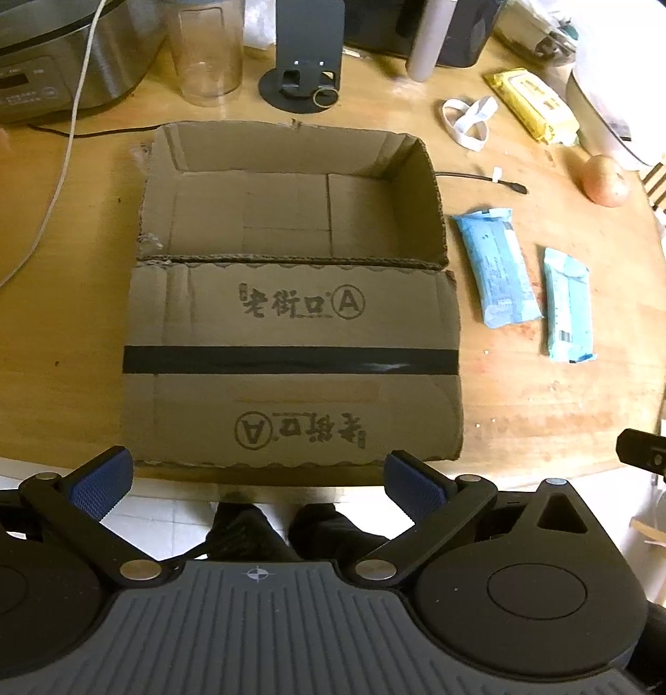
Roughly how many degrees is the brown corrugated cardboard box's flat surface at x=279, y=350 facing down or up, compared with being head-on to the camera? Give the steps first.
Normal (right, down, forward): [0.21, -0.18, -0.96]
Result: Up by 10 deg.
